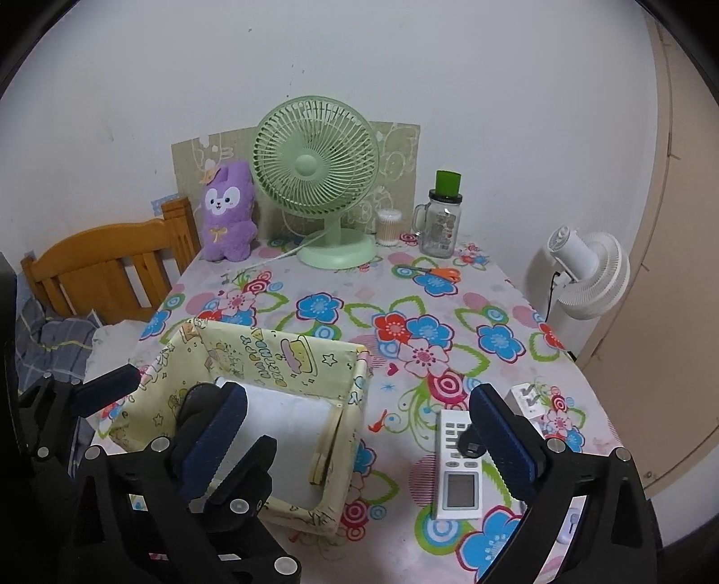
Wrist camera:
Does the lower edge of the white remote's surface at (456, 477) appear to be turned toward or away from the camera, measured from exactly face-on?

Toward

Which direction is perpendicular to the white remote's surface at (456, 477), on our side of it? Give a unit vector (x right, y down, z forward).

(0.02, -0.81, -0.58)

